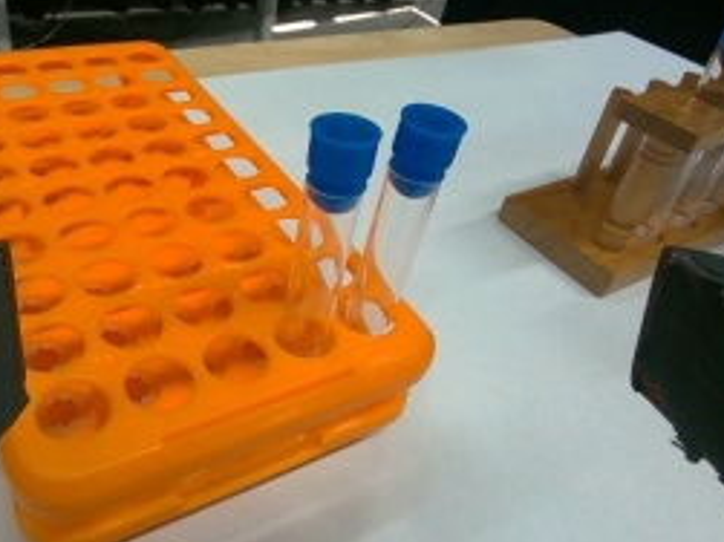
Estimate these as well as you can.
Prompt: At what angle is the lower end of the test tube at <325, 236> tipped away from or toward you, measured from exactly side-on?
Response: 42 deg away

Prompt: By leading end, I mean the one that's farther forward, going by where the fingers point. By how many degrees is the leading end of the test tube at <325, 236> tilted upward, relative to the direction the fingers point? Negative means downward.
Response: -65

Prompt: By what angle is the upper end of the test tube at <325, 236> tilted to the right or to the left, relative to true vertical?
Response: 1 deg right

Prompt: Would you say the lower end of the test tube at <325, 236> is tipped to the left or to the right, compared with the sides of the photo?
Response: left

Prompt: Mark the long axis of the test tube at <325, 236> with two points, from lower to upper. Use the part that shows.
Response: <297, 355> and <352, 114>

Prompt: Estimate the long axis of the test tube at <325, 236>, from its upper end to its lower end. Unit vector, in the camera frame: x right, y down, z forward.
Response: x=-0.21, y=0.71, z=0.67

